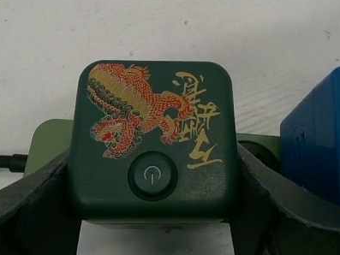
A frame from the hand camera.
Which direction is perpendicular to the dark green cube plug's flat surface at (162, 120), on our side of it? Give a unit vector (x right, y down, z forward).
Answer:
x=0.02, y=-0.33, z=-0.94
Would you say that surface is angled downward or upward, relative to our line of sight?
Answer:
Upward
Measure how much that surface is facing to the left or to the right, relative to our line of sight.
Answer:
0°
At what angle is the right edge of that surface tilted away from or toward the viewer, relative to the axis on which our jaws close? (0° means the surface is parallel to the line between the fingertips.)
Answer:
Away from the viewer by 1°
